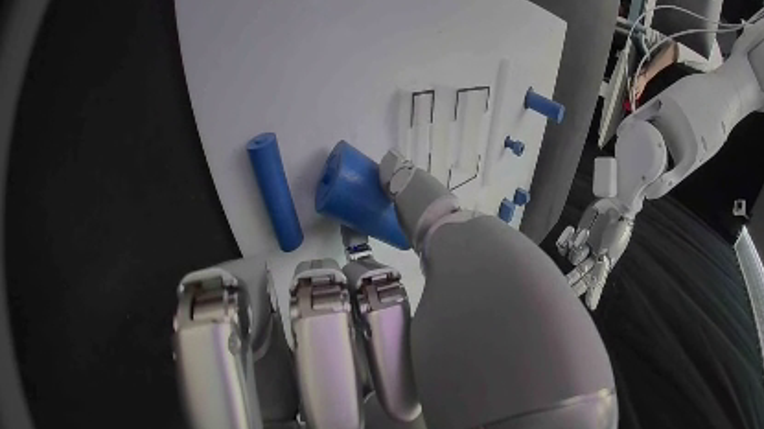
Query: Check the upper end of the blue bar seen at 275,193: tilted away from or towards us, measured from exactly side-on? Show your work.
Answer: Ends: upper 258,136; lower 294,247
Axis, lower to upper (right, down, forward): (-0.14, -0.80, -0.58)
Result: towards
